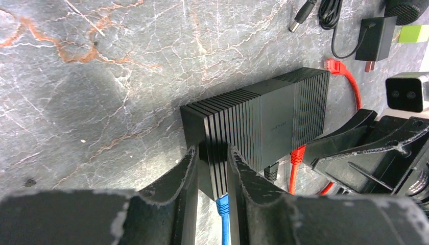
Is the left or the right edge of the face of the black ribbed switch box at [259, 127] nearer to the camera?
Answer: Left
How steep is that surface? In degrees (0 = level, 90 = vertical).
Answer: 1 degree
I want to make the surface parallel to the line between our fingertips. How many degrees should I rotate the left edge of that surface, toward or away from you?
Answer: Turn it 36 degrees away from me
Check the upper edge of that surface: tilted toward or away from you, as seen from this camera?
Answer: Toward
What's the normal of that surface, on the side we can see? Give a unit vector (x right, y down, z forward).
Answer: [0.58, 0.26, -0.77]
